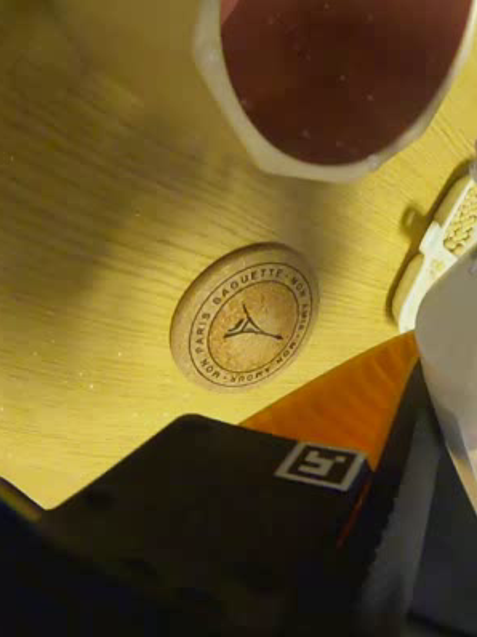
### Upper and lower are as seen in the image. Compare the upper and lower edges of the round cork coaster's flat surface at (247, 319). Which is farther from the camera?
The lower edge.

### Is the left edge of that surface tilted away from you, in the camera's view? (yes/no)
No.

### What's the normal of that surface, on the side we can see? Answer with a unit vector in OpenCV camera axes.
(0.62, 0.41, -0.67)

